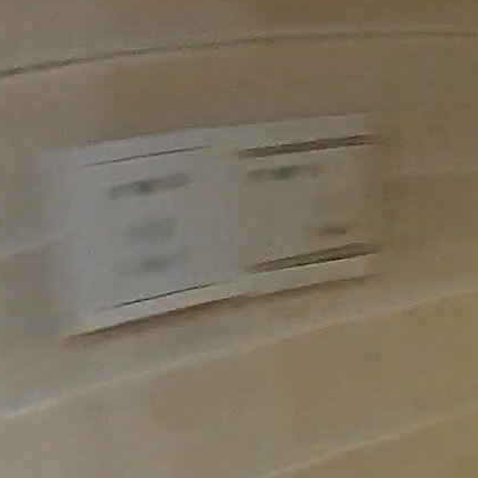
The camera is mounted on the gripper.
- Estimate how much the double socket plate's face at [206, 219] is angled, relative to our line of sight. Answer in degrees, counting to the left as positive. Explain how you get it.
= Normal (right, down, forward): x=0.38, y=0.09, z=-0.92
Result: -20
